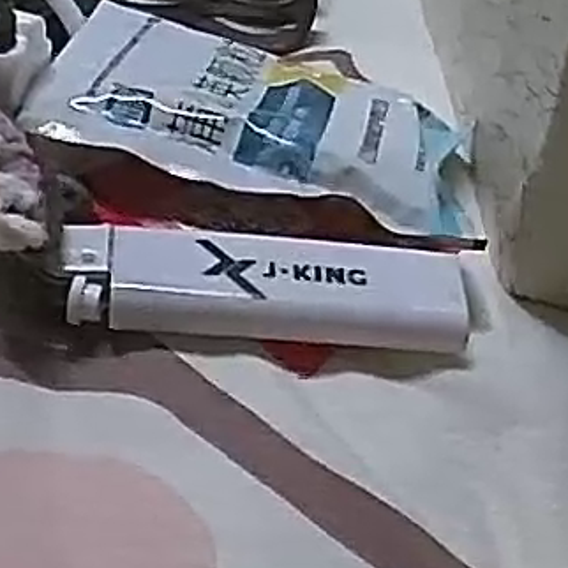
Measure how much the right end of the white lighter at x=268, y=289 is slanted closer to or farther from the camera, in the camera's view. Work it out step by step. Ends: right x=484, y=312; left x=50, y=273
Axis, left to right (right, down, forward): [0.99, 0.07, 0.14]
Result: 7° farther
